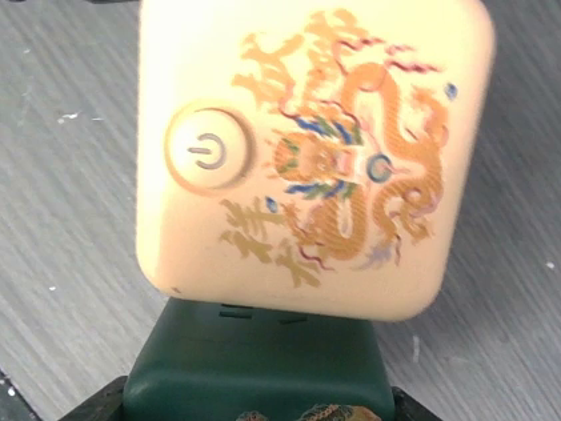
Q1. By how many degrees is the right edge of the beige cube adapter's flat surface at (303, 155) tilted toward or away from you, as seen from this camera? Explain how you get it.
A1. Normal (right, down, forward): (0.00, 0.21, -0.98)
Result: 2 degrees away

